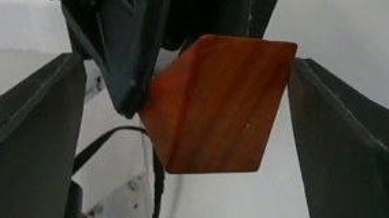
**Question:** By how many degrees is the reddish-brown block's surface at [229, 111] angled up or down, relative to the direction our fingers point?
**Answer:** 31° up

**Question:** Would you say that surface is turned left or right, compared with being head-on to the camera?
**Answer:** right

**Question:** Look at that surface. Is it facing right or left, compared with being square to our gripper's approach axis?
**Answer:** right

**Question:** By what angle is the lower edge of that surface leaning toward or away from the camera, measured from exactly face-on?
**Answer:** 30° away from the camera

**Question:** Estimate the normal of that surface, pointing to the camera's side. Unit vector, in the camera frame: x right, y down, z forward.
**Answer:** x=0.22, y=0.48, z=-0.85

